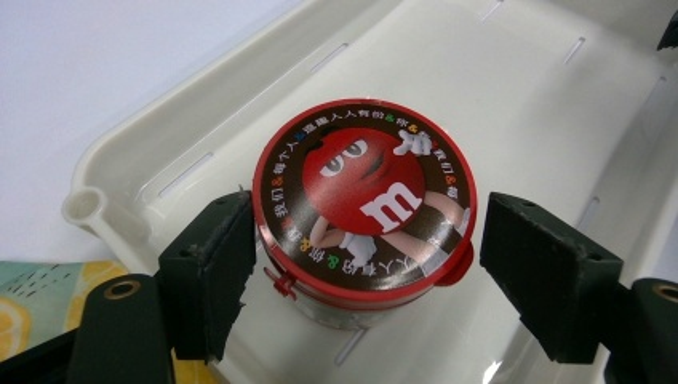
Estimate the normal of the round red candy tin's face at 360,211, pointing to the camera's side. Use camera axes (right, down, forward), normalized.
[0.02, -0.45, -0.89]

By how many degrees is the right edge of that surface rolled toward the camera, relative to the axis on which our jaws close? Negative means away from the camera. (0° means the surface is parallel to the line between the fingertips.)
-1

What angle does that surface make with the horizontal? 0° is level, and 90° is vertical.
1 degree

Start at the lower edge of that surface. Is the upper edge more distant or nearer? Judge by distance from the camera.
more distant

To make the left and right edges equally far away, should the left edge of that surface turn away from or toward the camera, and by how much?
turn it 5 degrees away from the camera

